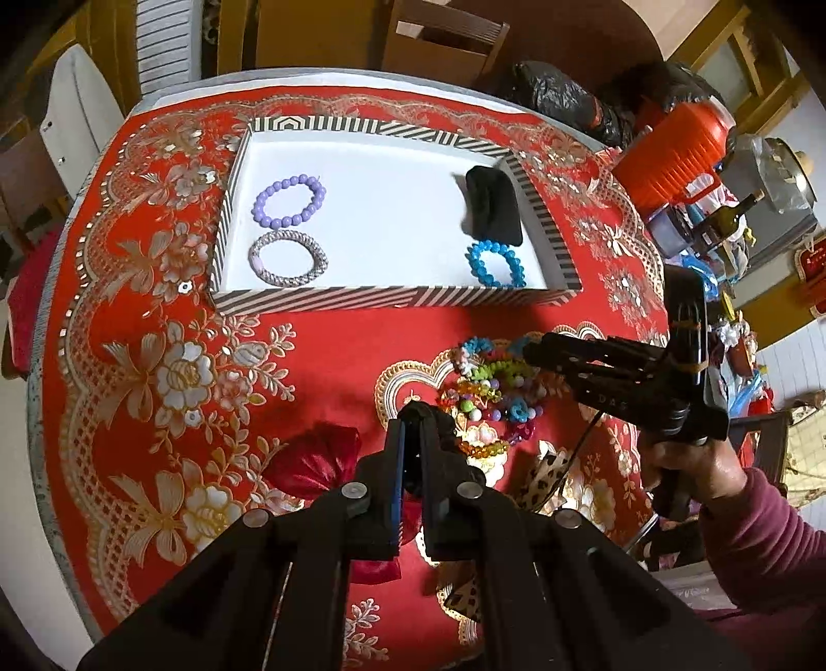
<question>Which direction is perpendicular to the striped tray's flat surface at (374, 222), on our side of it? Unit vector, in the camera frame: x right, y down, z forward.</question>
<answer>x=0.31, y=-0.38, z=-0.87</answer>
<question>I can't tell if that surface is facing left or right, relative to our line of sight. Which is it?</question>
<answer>Right.</answer>
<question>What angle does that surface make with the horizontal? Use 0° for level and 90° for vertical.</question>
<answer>0 degrees.</answer>
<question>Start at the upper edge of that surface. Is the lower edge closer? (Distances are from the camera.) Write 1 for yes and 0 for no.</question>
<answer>1</answer>
